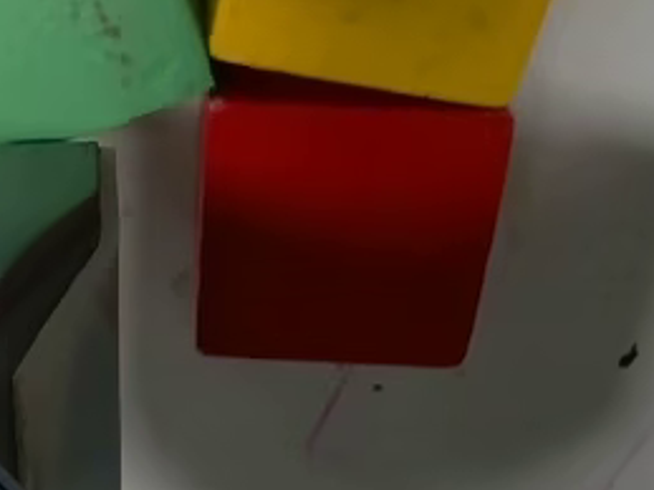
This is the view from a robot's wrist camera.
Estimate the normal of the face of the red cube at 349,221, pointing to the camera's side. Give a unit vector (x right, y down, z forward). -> [0.12, 0.40, -0.91]
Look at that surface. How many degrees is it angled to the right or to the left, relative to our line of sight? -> 9° to the right
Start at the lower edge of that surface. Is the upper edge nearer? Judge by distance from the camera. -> yep
